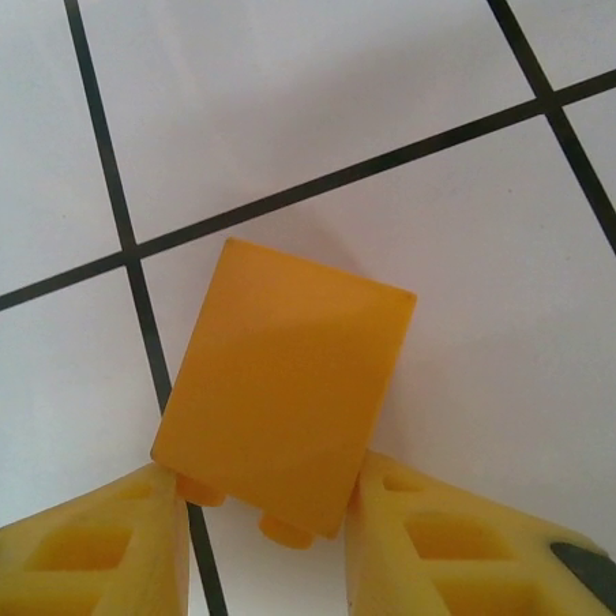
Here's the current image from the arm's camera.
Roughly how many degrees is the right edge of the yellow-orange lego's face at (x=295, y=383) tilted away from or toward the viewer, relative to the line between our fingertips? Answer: Toward the viewer by 5°.
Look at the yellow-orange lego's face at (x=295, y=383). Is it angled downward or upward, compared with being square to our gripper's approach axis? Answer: Upward.
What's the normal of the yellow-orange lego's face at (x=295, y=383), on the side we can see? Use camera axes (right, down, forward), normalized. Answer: [-0.01, -0.22, -0.98]
